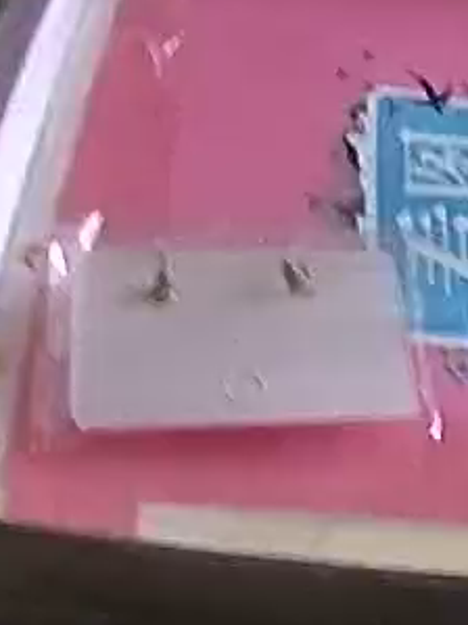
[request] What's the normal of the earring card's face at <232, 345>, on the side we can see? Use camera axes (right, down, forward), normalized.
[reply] [0.04, -0.61, -0.79]
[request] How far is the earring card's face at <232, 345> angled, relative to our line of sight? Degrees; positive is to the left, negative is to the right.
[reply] -2
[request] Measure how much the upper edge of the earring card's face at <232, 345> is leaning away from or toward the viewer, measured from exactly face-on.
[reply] Away by 36°
